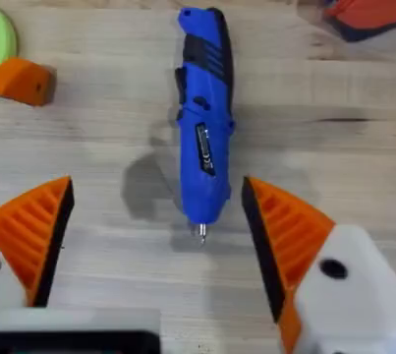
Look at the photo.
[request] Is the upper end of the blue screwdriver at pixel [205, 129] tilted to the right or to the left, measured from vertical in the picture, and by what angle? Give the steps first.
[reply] Ends: upper [207, 7]; lower [203, 243]
Result: 1 degree right
